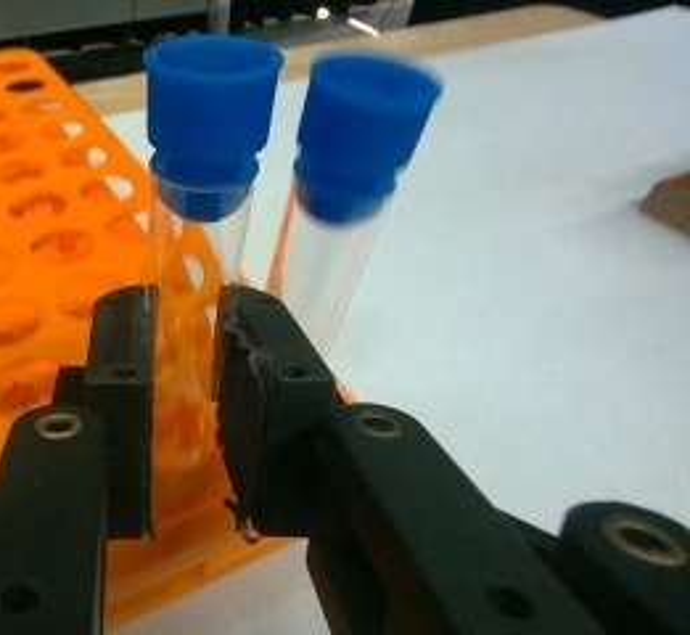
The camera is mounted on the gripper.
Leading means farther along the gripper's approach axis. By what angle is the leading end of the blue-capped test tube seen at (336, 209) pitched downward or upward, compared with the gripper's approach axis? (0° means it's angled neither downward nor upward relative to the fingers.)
54° down.

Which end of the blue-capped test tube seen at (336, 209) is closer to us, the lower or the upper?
Upper.

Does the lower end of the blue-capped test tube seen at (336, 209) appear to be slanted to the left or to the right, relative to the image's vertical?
Left.

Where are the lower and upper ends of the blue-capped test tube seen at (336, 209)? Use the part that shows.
(297, 347) and (379, 54)

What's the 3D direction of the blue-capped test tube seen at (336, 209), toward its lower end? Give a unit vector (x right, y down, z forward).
(-0.21, 0.60, 0.77)

